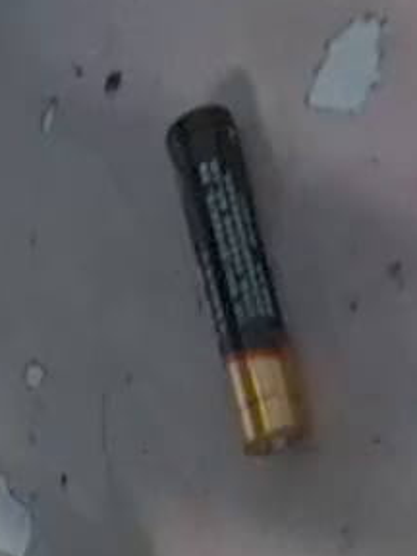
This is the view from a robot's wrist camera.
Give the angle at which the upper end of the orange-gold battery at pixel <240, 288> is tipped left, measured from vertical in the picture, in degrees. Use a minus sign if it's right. 14
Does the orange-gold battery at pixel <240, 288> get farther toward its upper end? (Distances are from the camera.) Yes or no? Yes
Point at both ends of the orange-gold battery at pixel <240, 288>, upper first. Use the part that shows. <195, 110> and <281, 449>
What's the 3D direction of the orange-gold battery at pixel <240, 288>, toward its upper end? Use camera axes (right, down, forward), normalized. x=-0.28, y=-0.89, z=0.37
